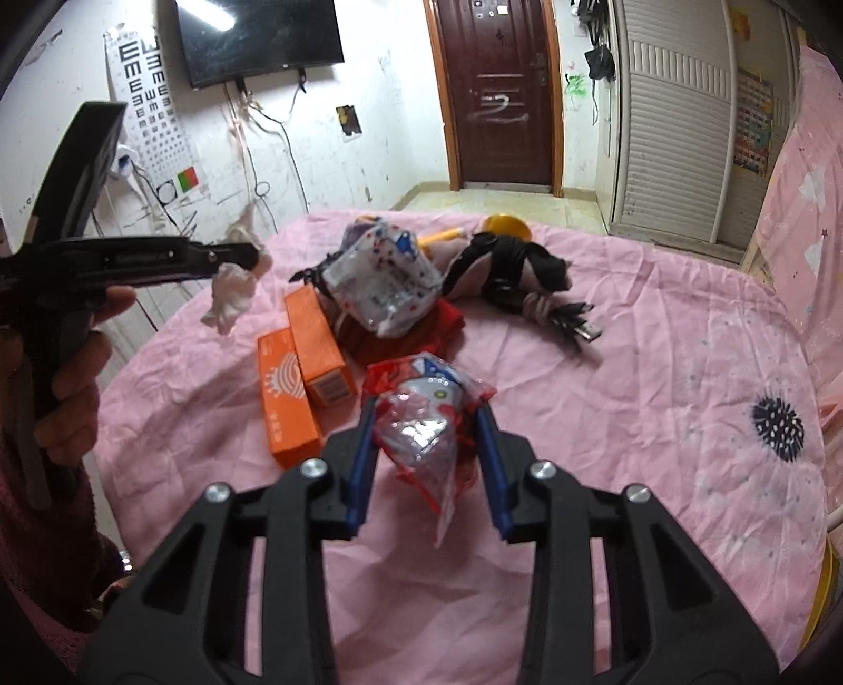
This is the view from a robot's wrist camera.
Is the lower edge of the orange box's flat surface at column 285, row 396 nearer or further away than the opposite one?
Nearer.

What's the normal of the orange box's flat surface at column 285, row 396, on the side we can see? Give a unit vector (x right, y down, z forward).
[-0.07, -0.72, -0.69]

